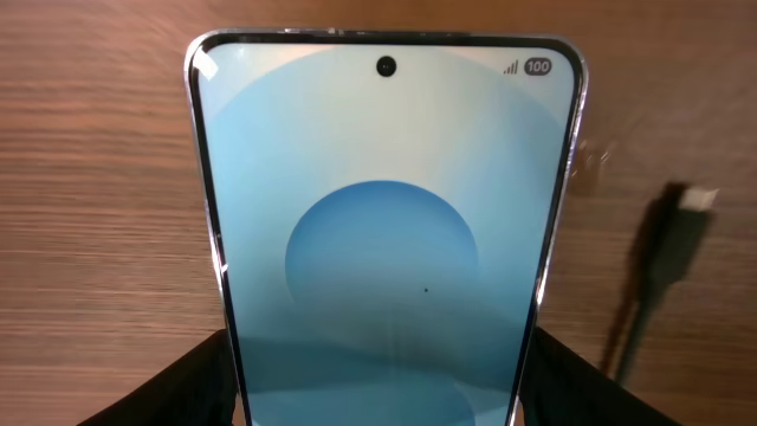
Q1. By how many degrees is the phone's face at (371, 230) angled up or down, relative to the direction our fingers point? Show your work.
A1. Normal (right, down, forward): x=0.01, y=0.34, z=-0.94
Fingers: x=0.00, y=-0.44, z=0.90
Result: up by 6°

